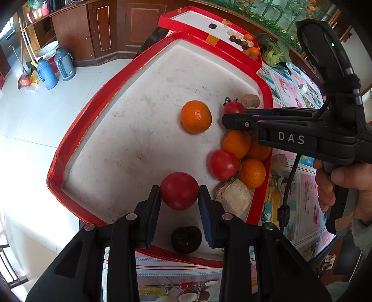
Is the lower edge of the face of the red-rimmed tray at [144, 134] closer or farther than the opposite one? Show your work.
Normal (right, down, forward): x=0.33, y=-0.31, z=-0.89
Result: closer

